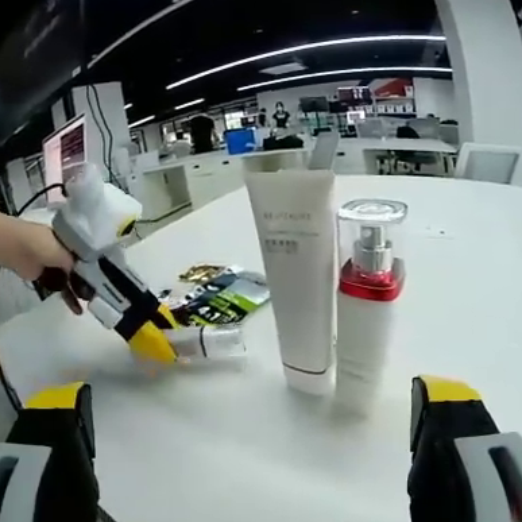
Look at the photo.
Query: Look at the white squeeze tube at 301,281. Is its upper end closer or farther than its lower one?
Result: closer
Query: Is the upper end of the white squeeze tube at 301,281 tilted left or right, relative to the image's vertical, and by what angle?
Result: 5° left
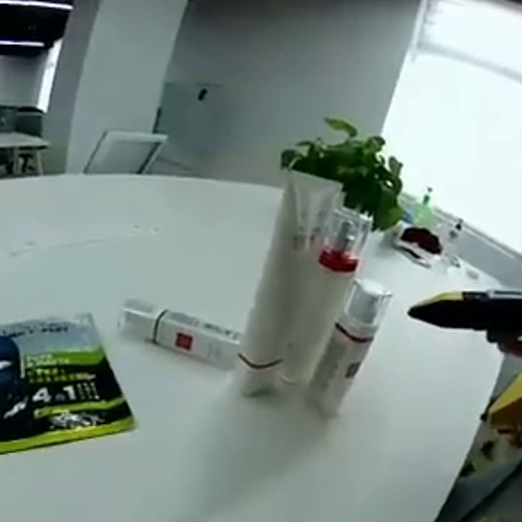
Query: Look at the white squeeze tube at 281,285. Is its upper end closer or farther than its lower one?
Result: closer
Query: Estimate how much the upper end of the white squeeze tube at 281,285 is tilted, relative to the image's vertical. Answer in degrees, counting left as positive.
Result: -16
